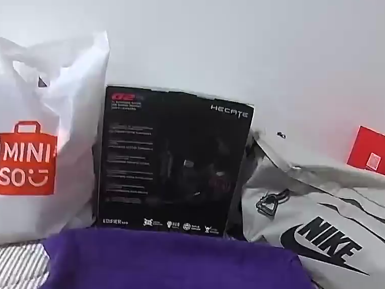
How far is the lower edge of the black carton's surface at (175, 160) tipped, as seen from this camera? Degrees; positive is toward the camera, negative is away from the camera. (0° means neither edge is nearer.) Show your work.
Normal (right, down, forward): [0.14, 0.18, -0.97]
Result: -13
